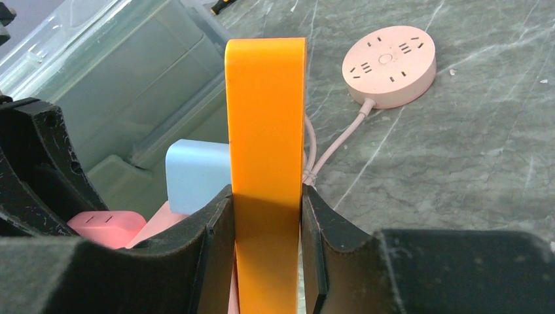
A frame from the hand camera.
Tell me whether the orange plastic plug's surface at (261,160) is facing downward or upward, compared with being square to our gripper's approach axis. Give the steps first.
Normal (right, down, forward): x=-0.08, y=0.43, z=-0.90
Fingers: x=0.02, y=-0.77, z=0.64
Result: up

